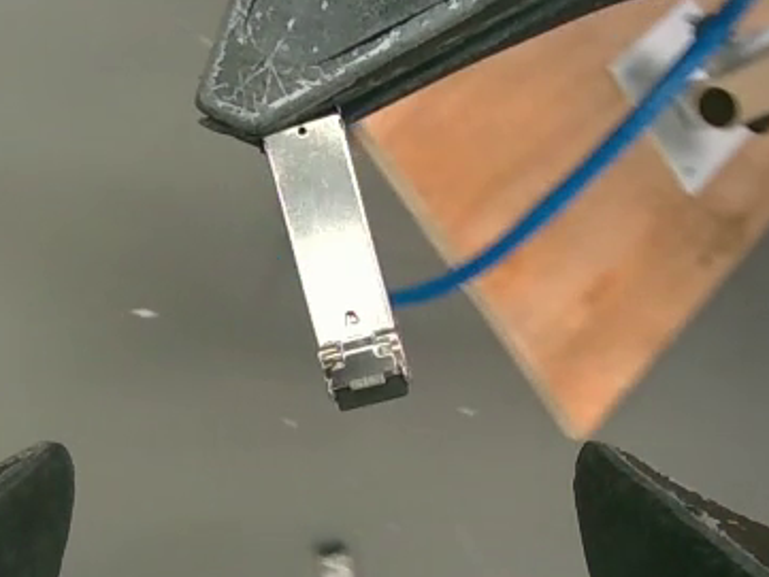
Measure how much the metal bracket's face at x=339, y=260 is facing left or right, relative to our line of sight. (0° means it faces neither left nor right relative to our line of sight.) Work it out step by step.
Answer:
Normal (right, down, forward): x=-0.05, y=0.03, z=-1.00
Result: 6° left.
